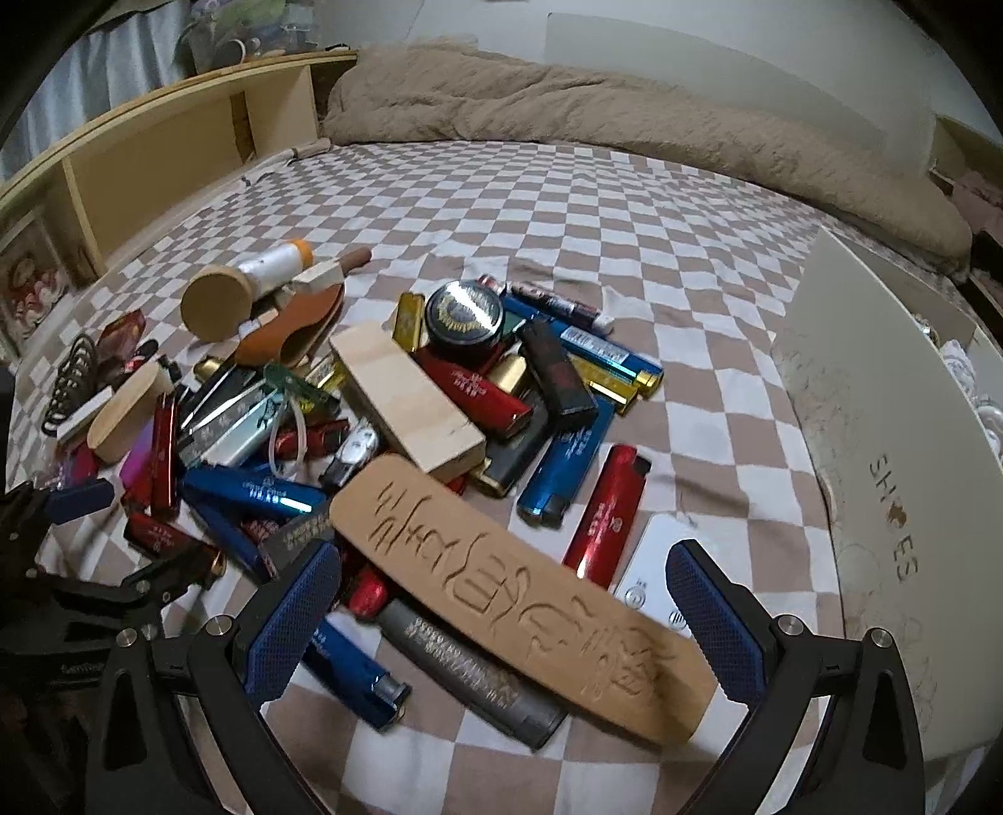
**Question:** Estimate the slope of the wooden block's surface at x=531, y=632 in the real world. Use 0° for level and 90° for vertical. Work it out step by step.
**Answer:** Normal (right, down, forward): (0.07, -0.65, -0.76)
Up: (0.00, -0.66, -0.75)
Result: 4 degrees

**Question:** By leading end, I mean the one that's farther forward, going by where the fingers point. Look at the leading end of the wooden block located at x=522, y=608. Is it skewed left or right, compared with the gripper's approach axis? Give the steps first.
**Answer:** Ends: left x=353, y=473; right x=704, y=716
Axis, right to left (right, down, forward): (-0.80, -0.49, 0.35)
Fingers: (0.01, -0.19, 0.98)
Result: left

